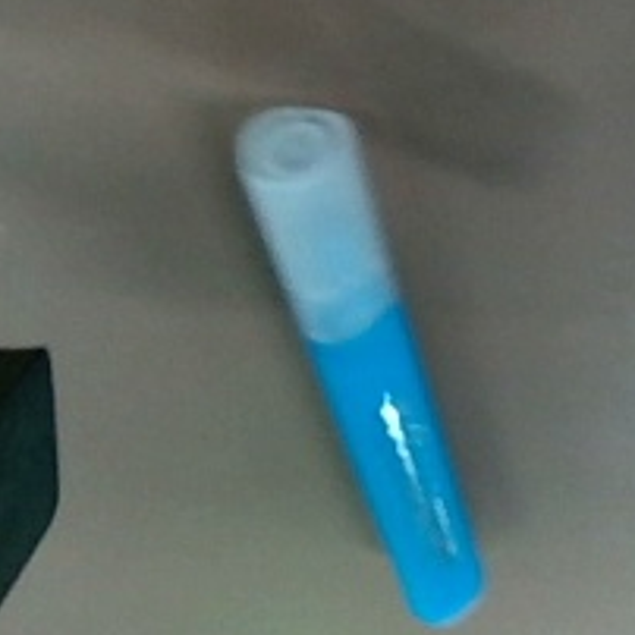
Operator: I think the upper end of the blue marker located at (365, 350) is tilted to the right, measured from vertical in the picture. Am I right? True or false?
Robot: false
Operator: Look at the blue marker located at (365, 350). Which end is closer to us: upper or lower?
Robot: upper
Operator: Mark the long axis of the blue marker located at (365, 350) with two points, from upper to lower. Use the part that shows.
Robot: (282, 105) and (456, 621)
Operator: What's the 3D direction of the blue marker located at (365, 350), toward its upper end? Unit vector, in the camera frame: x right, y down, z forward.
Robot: (-0.25, -0.64, -0.73)
